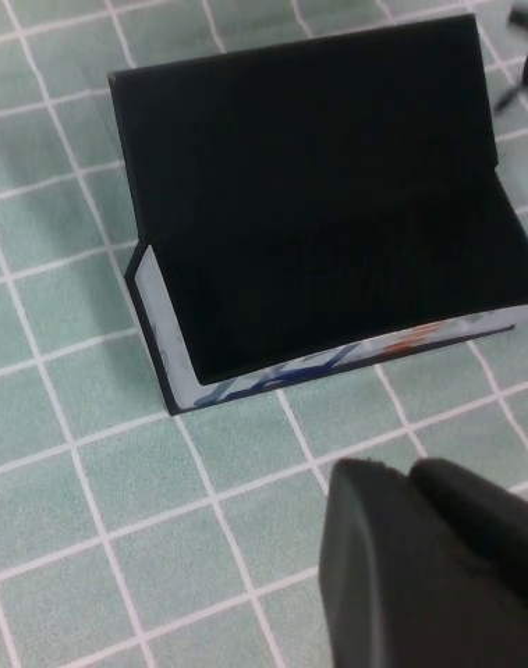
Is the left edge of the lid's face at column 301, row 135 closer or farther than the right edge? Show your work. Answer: Normal (right, down, forward): x=0.36, y=-0.11, z=-0.92
Result: Closer.
